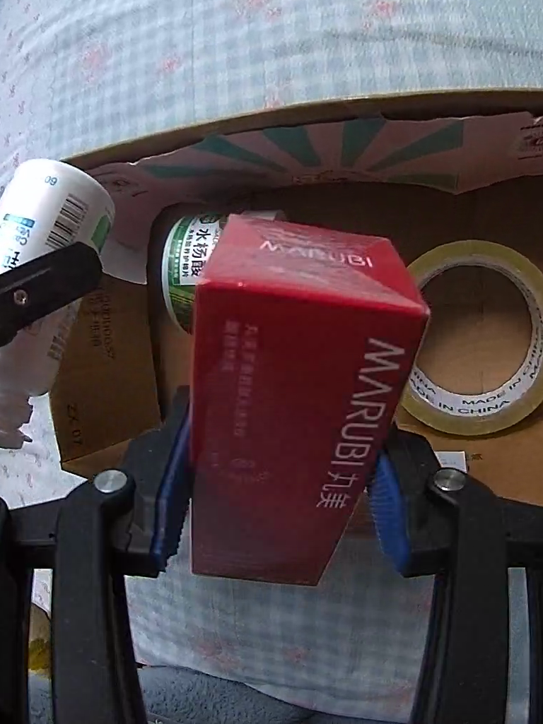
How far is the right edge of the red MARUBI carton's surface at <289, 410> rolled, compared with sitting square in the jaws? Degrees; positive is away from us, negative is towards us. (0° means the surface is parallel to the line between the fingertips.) -4
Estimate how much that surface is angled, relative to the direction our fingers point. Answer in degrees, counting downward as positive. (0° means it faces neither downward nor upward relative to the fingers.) 8
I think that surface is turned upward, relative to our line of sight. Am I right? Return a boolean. False
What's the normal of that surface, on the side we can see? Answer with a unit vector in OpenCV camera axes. [-0.07, 0.53, -0.84]
